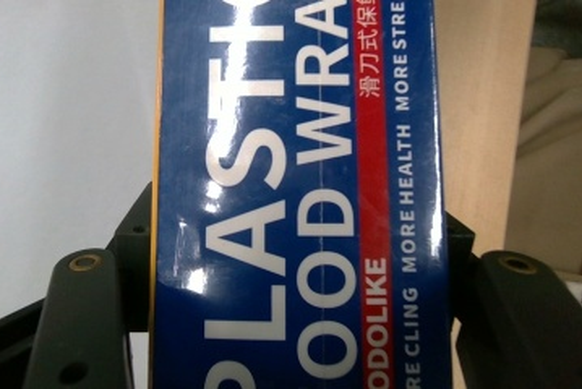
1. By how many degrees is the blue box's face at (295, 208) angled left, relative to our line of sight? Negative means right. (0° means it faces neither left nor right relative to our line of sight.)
-4
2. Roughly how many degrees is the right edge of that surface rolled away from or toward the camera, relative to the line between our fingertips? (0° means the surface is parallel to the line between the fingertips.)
Toward the camera by 5°
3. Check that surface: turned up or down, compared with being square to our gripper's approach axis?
Up
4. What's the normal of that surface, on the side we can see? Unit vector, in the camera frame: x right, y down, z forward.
(0.06, -0.11, -0.99)
